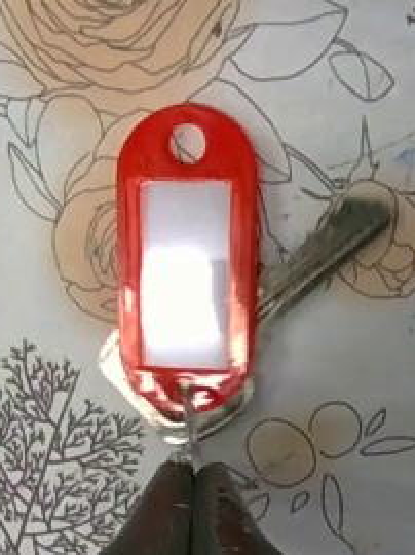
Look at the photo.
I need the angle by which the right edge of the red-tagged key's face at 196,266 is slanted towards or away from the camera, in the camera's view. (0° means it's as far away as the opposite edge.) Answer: Towards the camera by 8°.
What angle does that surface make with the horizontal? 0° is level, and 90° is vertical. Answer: 4°.
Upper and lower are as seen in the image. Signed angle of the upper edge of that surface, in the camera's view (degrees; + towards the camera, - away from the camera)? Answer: 6
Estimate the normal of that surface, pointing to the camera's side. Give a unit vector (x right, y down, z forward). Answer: [-0.12, 0.12, -0.99]
